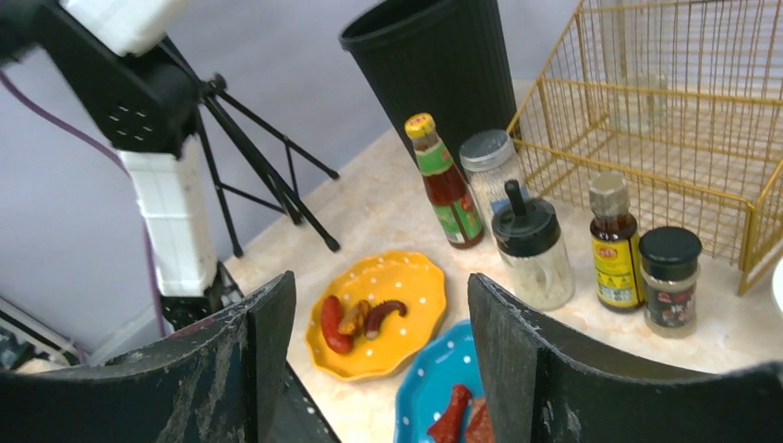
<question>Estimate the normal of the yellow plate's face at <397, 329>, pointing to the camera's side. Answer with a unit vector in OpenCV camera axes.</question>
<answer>x=-0.41, y=-0.72, z=-0.56</answer>
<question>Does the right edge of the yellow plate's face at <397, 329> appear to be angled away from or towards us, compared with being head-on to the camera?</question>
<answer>Towards us.</answer>
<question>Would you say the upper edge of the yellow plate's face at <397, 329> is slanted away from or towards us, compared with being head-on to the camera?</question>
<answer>Away from us.</answer>
